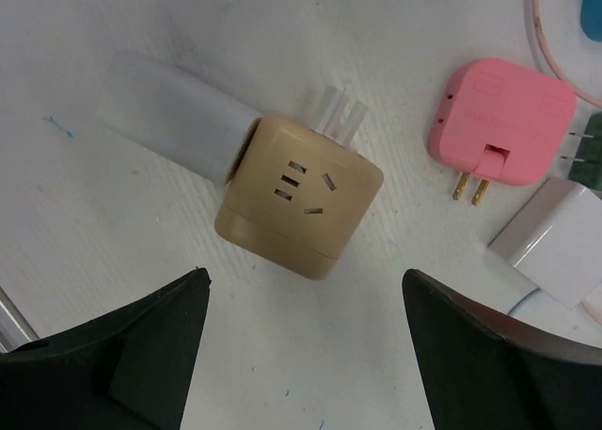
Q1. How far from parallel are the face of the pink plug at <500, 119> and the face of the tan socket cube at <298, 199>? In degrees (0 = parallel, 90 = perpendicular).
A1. 3 degrees.

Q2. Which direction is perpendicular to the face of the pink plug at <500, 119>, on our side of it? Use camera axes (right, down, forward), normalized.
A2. [0.04, 0.31, -0.95]

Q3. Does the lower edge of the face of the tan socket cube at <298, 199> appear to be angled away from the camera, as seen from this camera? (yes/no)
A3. Yes.

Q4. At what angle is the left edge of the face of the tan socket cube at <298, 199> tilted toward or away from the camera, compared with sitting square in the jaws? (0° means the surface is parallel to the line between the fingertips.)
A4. Toward by 2 degrees.

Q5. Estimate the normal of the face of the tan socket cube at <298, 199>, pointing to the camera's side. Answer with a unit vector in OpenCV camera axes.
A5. [0.01, 0.28, -0.96]

